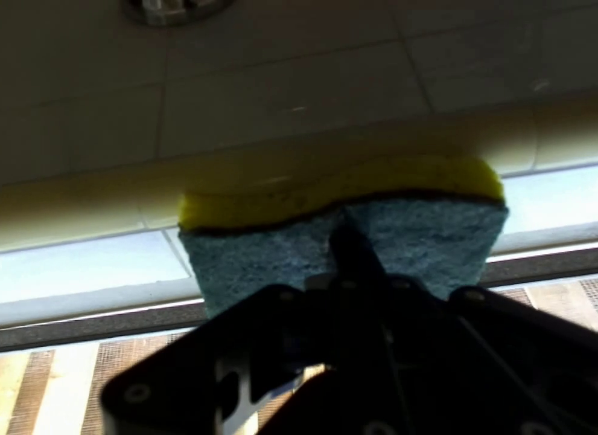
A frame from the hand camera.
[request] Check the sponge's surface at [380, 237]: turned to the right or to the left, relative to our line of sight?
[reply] to the right
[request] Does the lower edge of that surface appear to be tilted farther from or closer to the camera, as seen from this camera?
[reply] farther from the camera
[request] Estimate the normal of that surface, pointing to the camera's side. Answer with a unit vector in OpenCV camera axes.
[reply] x=0.09, y=0.61, z=-0.78
